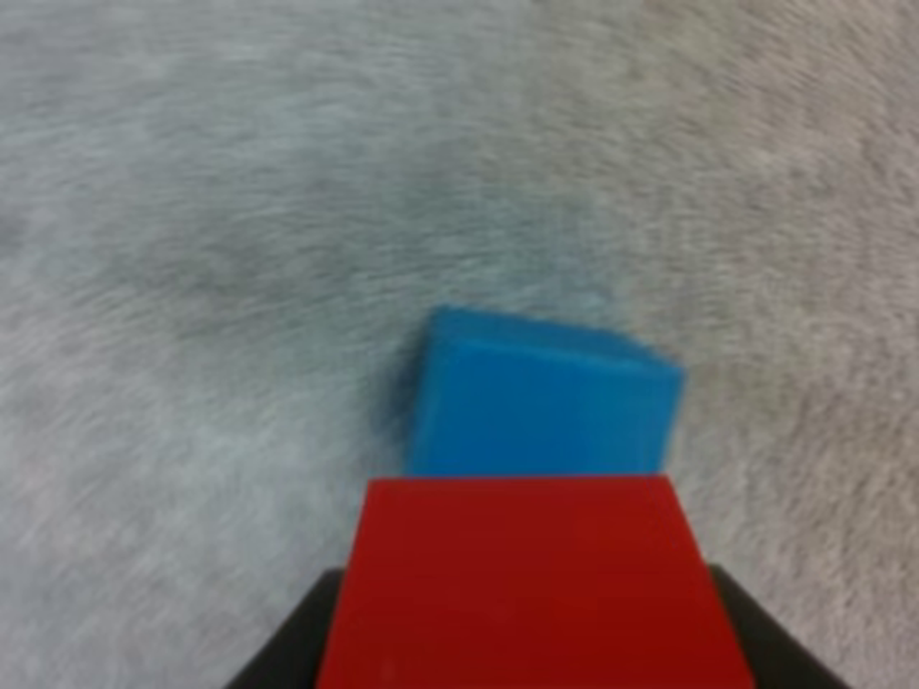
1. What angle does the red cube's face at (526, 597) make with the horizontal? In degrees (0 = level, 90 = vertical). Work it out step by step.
Normal (right, down, forward): [-0.02, -0.92, -0.40]
Up: [0.13, 0.24, -0.96]
Result: 81 degrees
